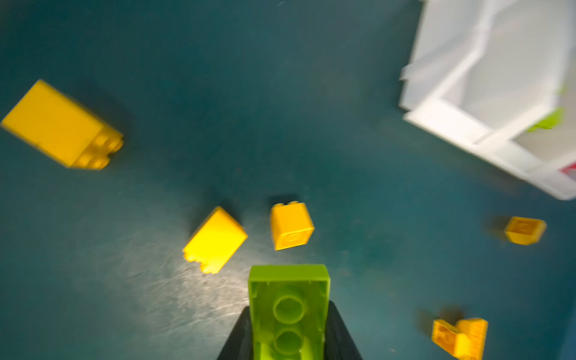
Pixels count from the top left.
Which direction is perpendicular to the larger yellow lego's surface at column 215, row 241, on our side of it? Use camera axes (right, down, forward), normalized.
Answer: x=0.37, y=0.01, z=-0.93
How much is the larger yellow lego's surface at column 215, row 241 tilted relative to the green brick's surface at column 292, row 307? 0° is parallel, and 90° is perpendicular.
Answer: 23°
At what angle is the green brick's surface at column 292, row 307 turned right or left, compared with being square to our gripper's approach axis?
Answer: 1° left
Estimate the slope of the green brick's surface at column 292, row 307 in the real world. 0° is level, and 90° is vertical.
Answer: 20°
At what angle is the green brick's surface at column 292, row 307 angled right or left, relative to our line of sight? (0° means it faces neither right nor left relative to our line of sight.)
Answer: 1° right
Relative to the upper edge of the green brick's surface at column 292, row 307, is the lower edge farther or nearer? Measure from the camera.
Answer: farther
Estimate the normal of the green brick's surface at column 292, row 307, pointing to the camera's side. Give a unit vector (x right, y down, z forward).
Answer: x=-0.01, y=0.14, z=-0.99
